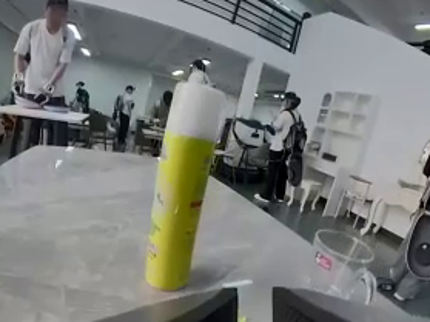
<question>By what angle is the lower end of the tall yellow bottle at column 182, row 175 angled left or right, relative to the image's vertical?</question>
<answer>left by 10°</answer>
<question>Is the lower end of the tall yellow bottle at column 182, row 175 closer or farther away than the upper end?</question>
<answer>farther away</answer>
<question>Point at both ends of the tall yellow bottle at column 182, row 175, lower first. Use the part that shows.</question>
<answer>column 166, row 291 and column 206, row 63</answer>
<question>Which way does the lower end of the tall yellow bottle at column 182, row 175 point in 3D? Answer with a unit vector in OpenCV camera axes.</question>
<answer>x=-0.21, y=0.97, z=0.15</answer>
